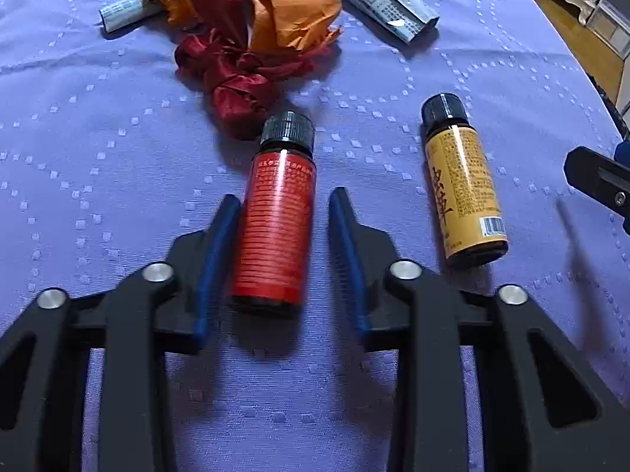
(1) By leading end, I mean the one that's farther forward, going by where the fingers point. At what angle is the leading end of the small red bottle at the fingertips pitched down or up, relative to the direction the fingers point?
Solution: up by 35°
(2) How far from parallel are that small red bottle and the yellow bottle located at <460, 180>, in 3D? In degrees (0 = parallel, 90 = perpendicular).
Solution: 6°
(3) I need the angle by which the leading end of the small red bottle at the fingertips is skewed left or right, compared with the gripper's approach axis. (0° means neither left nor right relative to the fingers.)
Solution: right by 8°
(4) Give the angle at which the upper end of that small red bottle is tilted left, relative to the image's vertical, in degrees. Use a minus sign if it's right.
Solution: -8
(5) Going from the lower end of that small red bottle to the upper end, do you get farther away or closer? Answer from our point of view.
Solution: farther away
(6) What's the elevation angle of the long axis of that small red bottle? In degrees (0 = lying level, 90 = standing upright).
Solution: 1°
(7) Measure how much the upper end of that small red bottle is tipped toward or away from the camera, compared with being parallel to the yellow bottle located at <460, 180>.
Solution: toward by 1°
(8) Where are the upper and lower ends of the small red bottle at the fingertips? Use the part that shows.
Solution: <292, 111> and <265, 314>
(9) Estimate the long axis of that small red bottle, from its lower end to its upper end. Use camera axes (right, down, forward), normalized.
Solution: [0.07, -0.93, 0.36]
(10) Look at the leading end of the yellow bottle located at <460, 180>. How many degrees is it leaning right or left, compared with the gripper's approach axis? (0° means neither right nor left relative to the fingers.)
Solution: right by 2°
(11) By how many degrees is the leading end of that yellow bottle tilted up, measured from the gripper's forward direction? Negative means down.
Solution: 34
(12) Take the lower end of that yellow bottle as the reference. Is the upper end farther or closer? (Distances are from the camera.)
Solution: farther
